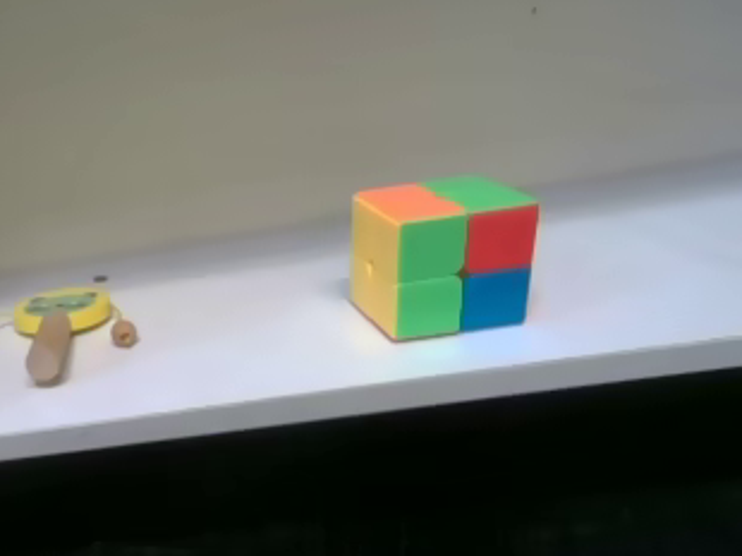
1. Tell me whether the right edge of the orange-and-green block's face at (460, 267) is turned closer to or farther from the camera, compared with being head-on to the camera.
farther
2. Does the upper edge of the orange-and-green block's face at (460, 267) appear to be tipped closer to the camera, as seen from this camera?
yep
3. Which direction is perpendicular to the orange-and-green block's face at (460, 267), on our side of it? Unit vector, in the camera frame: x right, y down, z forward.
[0.36, 0.33, -0.87]
